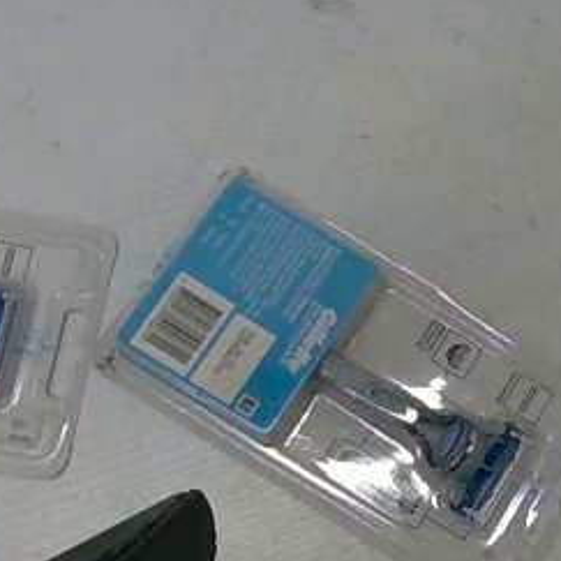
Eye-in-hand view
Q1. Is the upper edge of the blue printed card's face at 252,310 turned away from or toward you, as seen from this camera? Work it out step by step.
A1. Normal (right, down, forward): (-0.09, -0.29, -0.95)
Result: away

